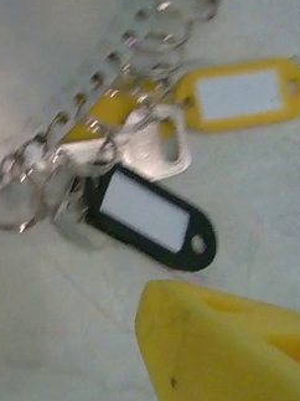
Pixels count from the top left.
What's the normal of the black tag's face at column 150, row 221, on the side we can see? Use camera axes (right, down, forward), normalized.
x=0.56, y=-0.14, z=-0.82
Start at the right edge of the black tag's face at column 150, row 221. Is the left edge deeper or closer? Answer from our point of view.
Closer
